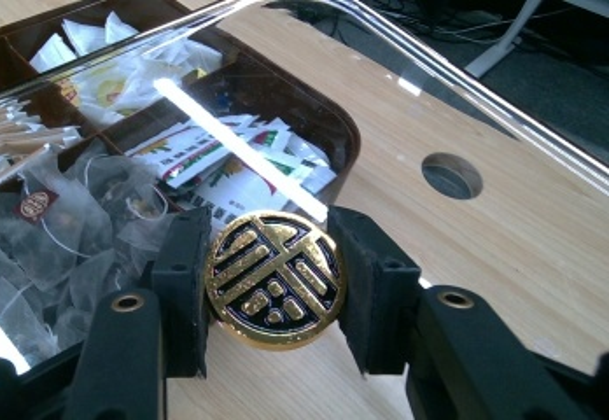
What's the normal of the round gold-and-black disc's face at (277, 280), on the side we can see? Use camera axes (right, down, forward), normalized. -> (0.14, -0.39, -0.91)
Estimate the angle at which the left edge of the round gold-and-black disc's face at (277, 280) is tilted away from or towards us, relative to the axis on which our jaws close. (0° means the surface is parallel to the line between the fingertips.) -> away from us by 2 degrees
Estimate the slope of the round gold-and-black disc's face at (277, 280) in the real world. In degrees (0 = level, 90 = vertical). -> 13 degrees
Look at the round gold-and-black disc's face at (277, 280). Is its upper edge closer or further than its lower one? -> further
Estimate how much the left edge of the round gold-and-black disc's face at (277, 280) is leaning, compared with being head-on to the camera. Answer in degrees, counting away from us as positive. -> -5
